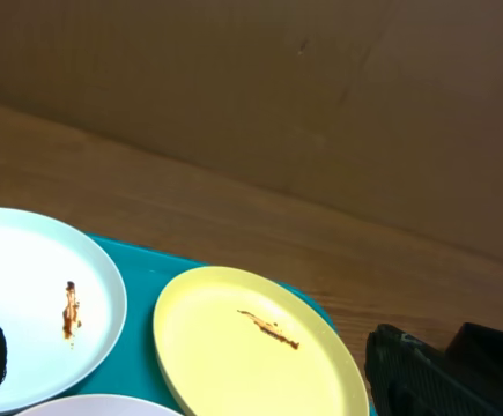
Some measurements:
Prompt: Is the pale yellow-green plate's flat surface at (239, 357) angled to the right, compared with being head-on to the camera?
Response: Yes.

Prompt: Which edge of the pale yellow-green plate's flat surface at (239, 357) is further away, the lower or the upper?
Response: The upper edge.

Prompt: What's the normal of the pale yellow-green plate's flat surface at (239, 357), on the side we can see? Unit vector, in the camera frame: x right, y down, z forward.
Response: x=0.42, y=-0.80, z=-0.42

